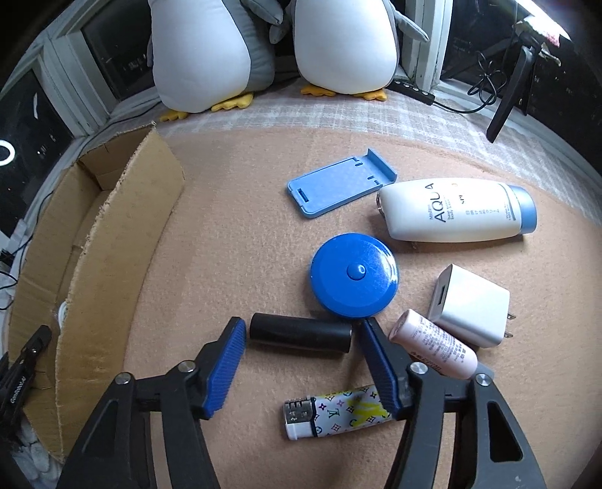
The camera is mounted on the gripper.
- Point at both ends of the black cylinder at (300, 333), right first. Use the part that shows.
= (351, 337) and (249, 327)
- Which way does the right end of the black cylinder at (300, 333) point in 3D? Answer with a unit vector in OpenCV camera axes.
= x=0.99, y=0.05, z=-0.14
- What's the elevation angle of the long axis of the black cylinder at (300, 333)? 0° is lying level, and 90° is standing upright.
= 0 degrees.
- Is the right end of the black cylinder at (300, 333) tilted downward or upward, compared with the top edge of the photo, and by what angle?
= 6 degrees downward.
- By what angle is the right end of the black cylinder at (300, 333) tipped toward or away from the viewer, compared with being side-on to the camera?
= 7 degrees toward the viewer.
